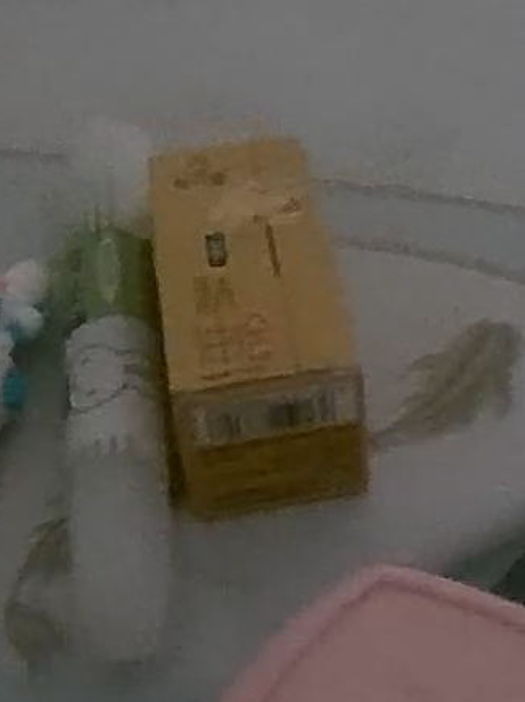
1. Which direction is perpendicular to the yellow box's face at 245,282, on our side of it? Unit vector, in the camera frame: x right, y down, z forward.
[-0.06, -0.73, -0.68]
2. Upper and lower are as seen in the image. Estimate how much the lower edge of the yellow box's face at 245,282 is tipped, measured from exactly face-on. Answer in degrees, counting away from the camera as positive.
-50
